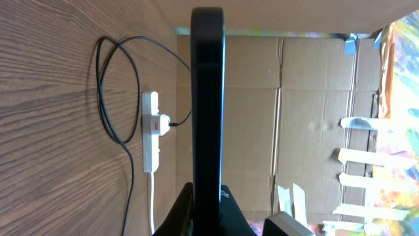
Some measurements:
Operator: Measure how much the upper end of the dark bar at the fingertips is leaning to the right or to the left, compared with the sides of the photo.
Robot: 0°
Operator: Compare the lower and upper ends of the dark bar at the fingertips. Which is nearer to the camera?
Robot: Upper
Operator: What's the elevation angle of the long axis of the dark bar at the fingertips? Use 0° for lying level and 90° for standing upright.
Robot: 0°
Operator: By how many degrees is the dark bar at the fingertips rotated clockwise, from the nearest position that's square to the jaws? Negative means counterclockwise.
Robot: 0
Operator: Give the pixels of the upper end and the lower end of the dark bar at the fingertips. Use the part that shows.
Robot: (207, 7) and (207, 235)
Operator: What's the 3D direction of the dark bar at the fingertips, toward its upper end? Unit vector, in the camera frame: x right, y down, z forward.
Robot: (0.00, -0.95, -0.32)
